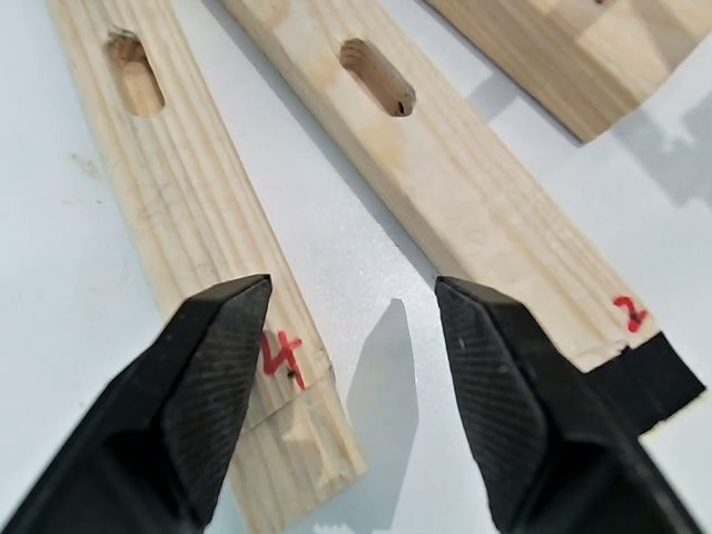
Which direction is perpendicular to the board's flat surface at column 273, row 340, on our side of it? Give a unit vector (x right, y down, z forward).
(0.04, -0.25, -0.97)
